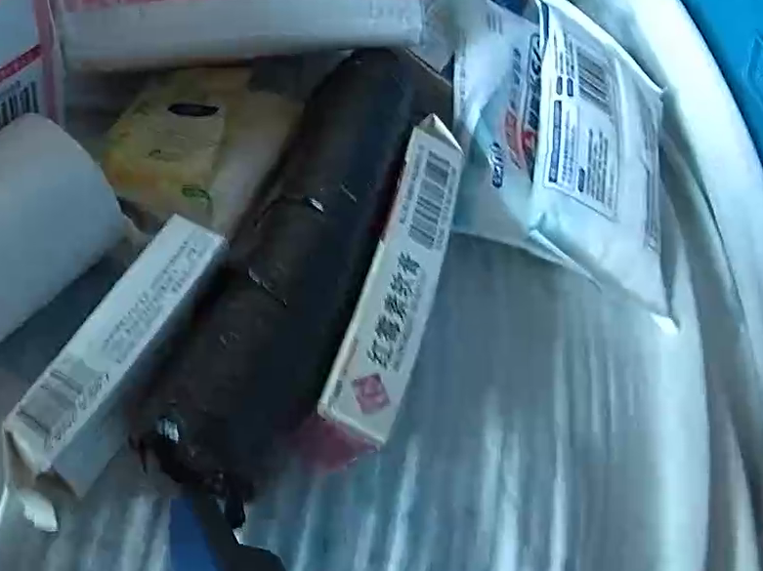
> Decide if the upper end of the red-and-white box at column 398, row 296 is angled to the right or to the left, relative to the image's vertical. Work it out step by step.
Ends: upper column 443, row 117; lower column 332, row 469
Result: to the right
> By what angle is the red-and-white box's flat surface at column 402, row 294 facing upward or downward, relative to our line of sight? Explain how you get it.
Normal (right, down, forward): x=0.40, y=-0.47, z=-0.78
Result: 31 deg upward
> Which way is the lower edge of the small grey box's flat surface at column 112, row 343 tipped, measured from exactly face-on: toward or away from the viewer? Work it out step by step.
Normal (right, down, forward): x=0.26, y=-0.51, z=-0.82
Result: toward the viewer
